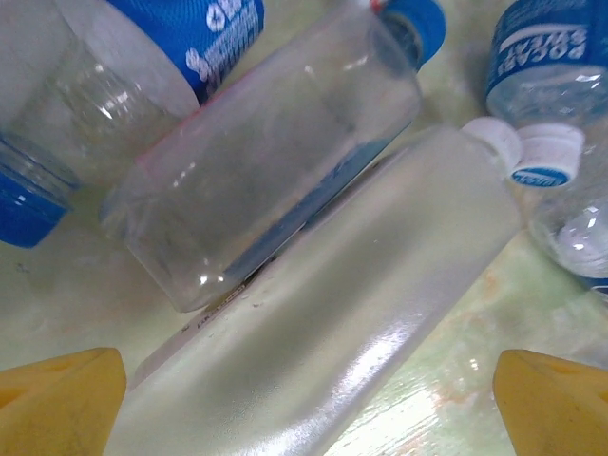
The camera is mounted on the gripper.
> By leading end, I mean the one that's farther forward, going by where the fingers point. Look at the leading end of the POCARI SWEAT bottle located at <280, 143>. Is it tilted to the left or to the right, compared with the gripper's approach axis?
To the right.
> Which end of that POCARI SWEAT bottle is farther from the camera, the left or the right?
The right end.
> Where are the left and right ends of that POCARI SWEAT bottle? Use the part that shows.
<138, 271> and <436, 3>
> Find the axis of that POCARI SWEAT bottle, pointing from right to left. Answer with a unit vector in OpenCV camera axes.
x=-0.68, y=0.69, z=-0.27
